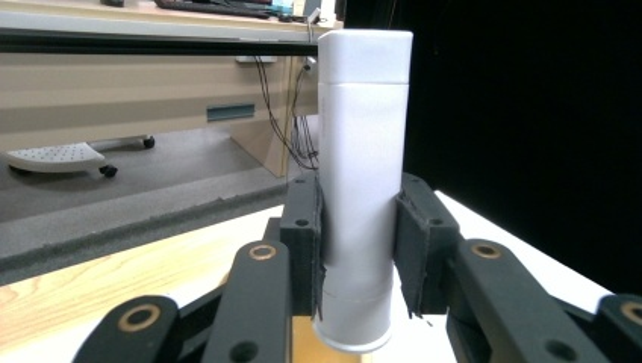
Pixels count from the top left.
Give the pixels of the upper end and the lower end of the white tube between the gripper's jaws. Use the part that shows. x=363, y=30 and x=356, y=352
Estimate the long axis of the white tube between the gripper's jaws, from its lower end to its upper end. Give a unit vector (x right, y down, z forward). [-0.01, -0.97, -0.25]
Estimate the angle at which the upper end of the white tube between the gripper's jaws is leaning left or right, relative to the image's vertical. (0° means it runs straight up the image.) 1° right.
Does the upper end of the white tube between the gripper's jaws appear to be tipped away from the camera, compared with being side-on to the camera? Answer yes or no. No.
